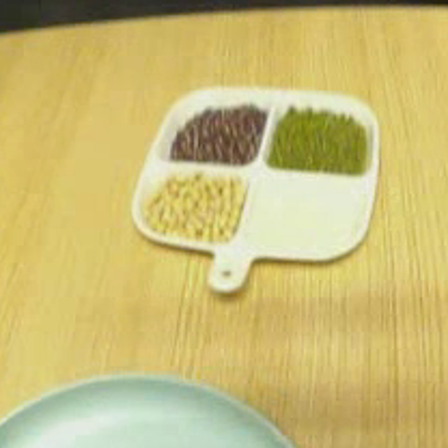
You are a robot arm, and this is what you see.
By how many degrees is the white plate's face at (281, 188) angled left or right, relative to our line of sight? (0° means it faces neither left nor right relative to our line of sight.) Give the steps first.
Normal (right, down, forward): [-0.13, -0.64, -0.76]
Result: Left by 6 degrees.

